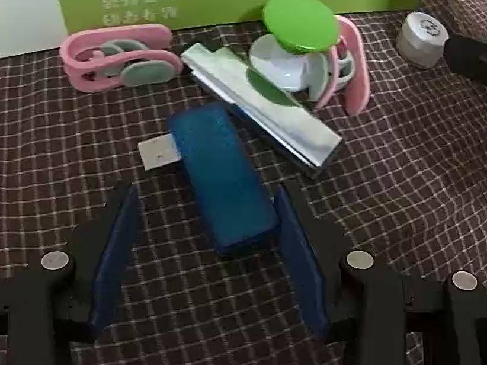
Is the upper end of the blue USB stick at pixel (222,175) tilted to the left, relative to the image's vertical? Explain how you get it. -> Ends: upper (194,106); lower (250,245)
Result: Yes
